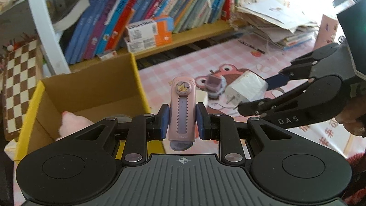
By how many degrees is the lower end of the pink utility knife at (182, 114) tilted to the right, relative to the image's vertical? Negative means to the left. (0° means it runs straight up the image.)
0

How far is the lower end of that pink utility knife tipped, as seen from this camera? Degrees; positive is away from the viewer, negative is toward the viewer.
-13

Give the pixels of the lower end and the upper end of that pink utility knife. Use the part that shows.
(182, 151) and (182, 76)

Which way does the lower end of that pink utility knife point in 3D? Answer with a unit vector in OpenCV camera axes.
[0.00, 0.96, -0.28]

